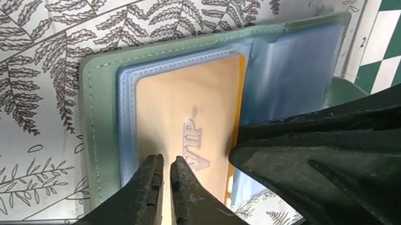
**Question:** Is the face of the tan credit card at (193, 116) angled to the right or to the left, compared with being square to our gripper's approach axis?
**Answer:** To the right

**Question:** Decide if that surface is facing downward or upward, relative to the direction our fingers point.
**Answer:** Upward

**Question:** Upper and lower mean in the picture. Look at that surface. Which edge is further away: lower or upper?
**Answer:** The lower edge

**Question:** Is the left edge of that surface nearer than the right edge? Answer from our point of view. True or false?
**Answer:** True

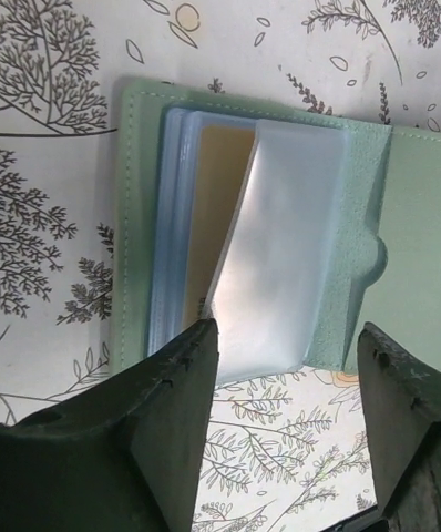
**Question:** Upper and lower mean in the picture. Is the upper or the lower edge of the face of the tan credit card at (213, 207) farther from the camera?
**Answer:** The lower edge

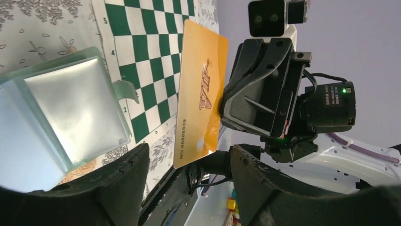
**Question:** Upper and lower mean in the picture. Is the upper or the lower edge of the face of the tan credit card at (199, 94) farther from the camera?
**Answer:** The lower edge

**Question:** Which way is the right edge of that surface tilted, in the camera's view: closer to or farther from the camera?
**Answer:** Farther from the camera

